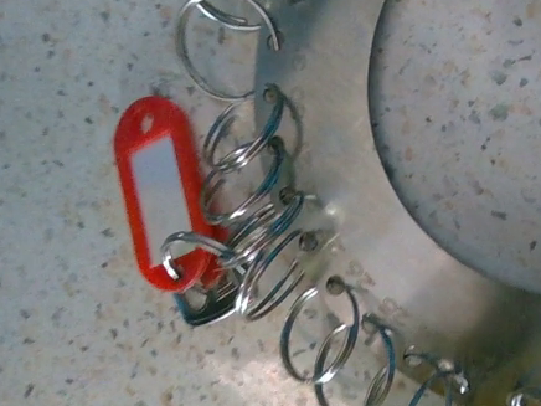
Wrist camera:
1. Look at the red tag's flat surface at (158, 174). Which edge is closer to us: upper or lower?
lower
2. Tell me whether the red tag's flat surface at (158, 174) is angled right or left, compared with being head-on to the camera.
left
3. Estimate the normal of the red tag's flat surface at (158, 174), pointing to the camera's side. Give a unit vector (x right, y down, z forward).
[-0.50, -0.12, -0.86]
